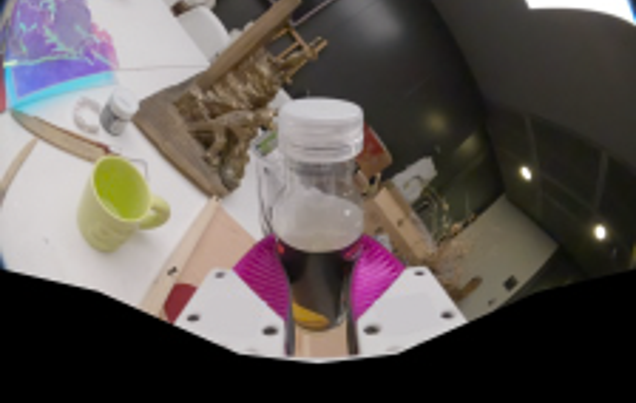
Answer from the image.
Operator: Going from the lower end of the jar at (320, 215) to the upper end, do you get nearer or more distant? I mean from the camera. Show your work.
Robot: Ends: upper (320, 97); lower (319, 330)
Axis, lower to upper (right, down, forward): x=0.00, y=-0.87, z=-0.48
Result: nearer
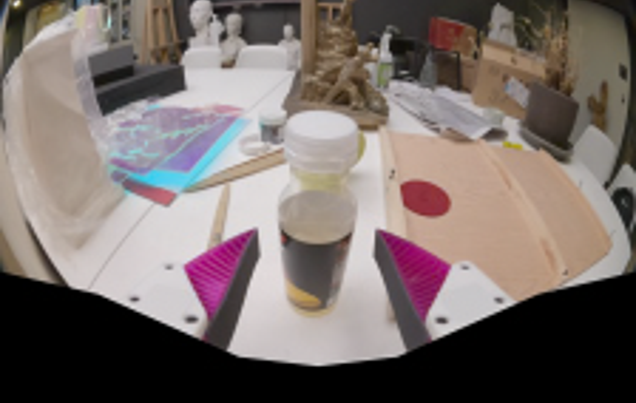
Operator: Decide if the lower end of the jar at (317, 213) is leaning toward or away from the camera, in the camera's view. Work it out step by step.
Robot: Ends: lower (310, 314); upper (325, 111)
Axis, upper to lower (right, down, forward): x=-0.06, y=0.81, z=0.58
Result: away
